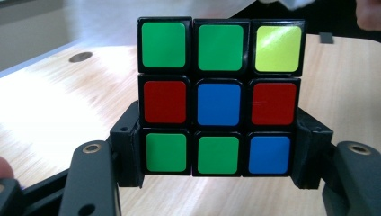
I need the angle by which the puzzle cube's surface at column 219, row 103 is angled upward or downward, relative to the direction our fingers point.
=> up by 8°
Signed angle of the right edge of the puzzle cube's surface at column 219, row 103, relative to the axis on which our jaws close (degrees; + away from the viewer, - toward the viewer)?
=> -2
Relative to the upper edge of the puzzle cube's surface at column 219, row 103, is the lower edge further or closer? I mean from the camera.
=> further
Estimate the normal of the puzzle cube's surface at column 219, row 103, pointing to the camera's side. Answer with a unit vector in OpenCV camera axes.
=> x=-0.03, y=0.16, z=-0.99
